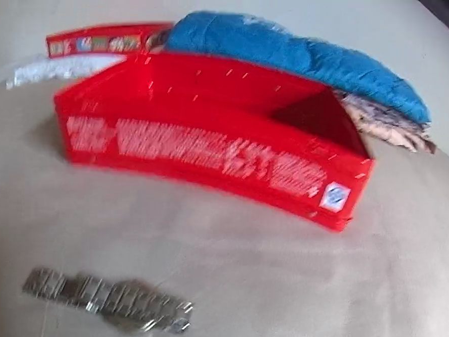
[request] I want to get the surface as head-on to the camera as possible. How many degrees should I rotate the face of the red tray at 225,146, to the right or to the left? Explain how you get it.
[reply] Normal (right, down, forward): (-0.18, 0.46, -0.87)
Result: turn it 11° to the right
